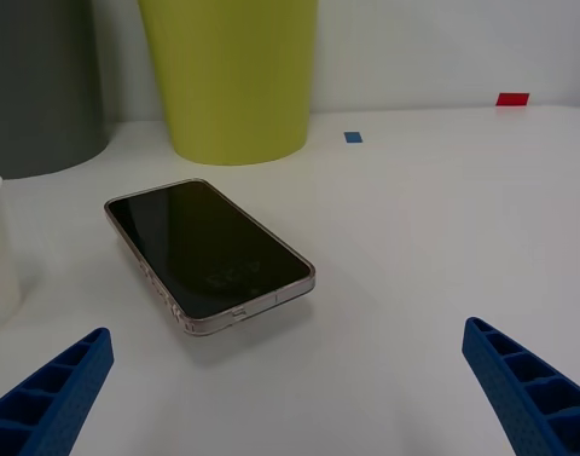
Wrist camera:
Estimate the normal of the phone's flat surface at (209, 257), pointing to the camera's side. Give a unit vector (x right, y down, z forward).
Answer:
[-0.02, -0.87, -0.50]
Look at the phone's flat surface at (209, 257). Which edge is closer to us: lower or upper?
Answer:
Lower
